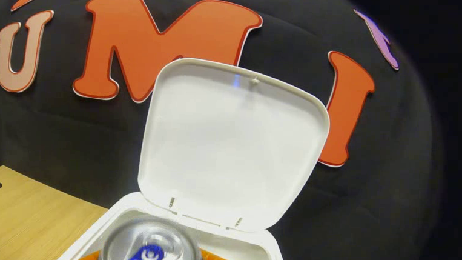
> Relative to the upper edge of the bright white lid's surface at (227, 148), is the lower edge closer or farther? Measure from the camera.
Farther
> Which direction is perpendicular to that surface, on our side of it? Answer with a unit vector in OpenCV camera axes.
[0.02, 0.17, -0.98]
